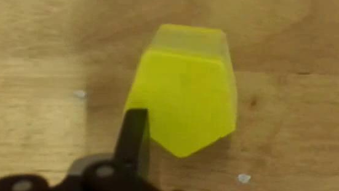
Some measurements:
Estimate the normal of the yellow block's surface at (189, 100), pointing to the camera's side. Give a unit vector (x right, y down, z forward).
[-0.10, 0.46, -0.89]
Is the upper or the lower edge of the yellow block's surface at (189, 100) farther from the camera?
lower
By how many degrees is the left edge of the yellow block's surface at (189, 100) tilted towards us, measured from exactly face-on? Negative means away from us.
-4
